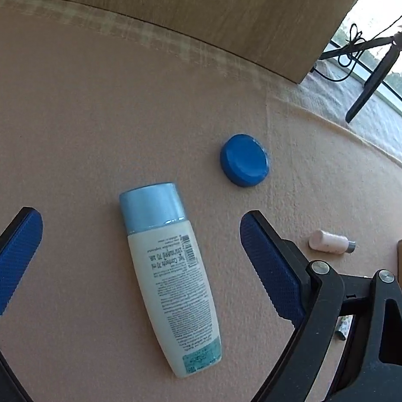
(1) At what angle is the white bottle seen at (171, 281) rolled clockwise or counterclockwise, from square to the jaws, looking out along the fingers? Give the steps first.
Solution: Ends: upper (144, 186); lower (199, 372)
Axis, lower to upper (right, down, forward): x=-0.31, y=-0.95, z=0.07
Fingers: x=-0.21, y=-0.49, z=0.85
Result: Counterclockwise by 19°.
